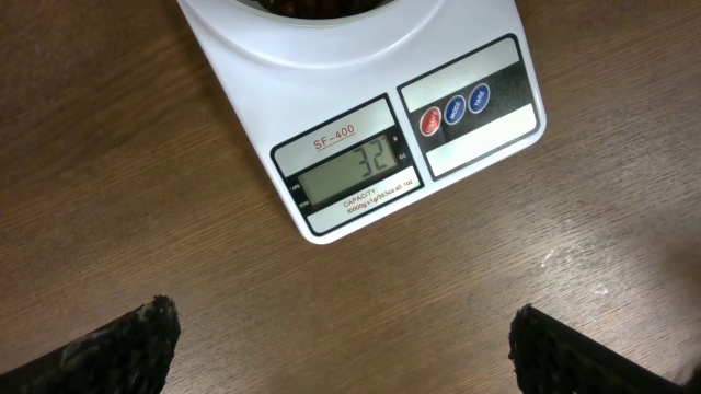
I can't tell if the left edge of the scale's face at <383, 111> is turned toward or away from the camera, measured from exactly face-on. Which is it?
toward
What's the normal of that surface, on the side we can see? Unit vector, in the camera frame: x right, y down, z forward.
(0.13, 0.27, -0.95)
